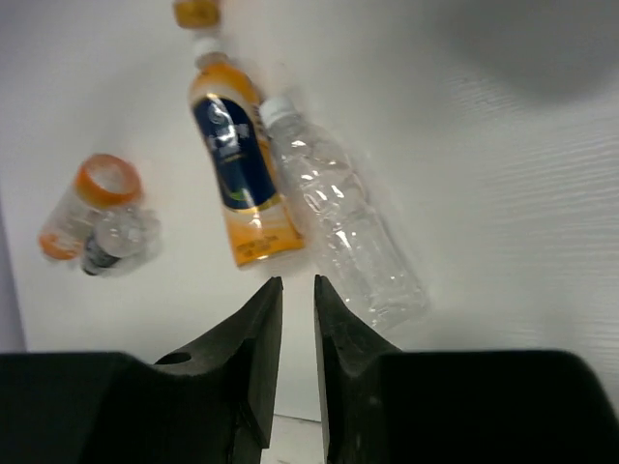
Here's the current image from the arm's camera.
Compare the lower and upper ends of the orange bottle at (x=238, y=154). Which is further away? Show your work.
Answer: Ends: lower (x=266, y=258); upper (x=206, y=36)
Axis, upper to lower (right, down, forward): [0.27, 0.96, -0.10]
Result: the upper end
